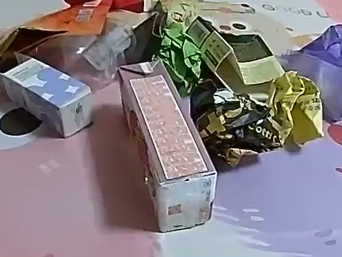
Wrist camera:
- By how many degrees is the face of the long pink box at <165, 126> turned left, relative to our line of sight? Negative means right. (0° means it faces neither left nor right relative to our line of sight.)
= 3
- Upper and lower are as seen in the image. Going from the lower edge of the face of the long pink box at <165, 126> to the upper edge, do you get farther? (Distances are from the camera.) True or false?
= True.
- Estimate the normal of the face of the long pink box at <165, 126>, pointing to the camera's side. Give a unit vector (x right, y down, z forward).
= x=-0.02, y=-0.74, z=-0.67
